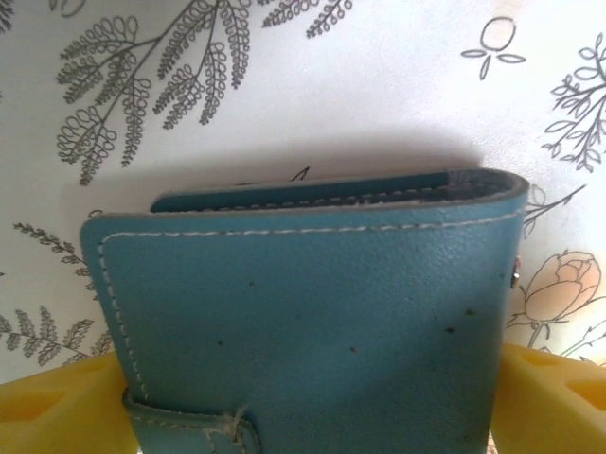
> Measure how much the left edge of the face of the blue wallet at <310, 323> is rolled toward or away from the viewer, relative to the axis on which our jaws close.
3 degrees away
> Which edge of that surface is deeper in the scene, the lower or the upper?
lower
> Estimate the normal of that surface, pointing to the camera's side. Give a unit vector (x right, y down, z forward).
[-0.07, 0.34, -0.94]
